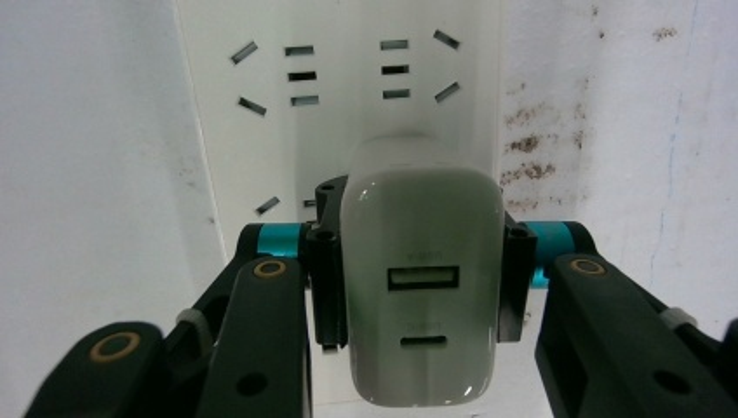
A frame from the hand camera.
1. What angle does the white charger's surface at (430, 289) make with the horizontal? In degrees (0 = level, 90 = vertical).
4 deg.
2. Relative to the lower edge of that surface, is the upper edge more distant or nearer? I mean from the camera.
Nearer.
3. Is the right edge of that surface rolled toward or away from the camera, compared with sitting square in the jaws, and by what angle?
0 deg.
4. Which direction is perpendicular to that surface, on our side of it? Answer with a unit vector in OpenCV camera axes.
x=0.01, y=0.28, z=-0.96
